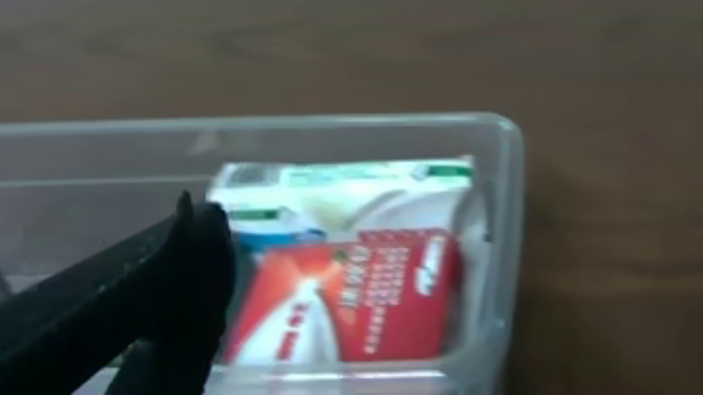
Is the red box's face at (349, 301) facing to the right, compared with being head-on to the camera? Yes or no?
No
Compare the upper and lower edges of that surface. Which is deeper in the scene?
Upper
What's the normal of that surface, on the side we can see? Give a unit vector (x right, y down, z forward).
(-0.33, -0.65, -0.68)
